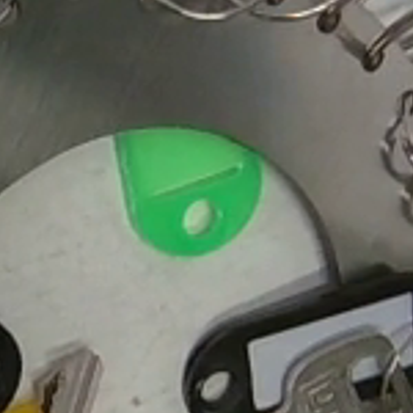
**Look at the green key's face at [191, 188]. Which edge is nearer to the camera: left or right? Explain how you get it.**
Normal (right, down, forward): (0.54, 0.22, -0.81)
Result: Left

